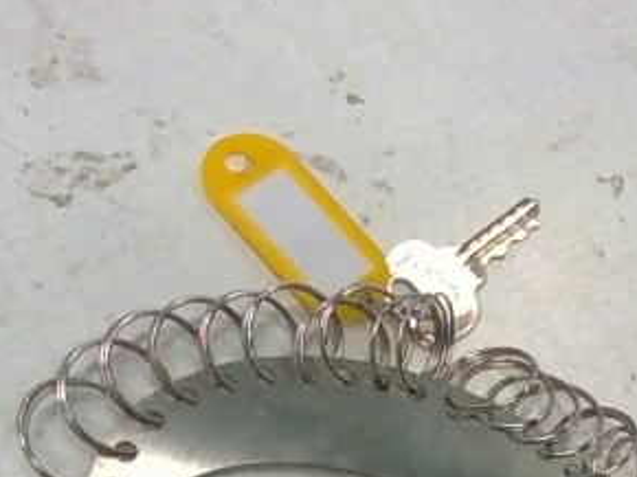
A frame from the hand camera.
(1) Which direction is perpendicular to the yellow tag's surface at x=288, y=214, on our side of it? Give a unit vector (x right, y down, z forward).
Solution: x=0.18, y=-0.46, z=-0.87
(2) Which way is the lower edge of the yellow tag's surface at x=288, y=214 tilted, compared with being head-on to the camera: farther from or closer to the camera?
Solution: Closer
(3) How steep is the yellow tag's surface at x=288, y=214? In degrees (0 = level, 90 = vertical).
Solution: 1°
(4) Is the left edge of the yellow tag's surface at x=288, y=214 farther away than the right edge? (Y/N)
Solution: N
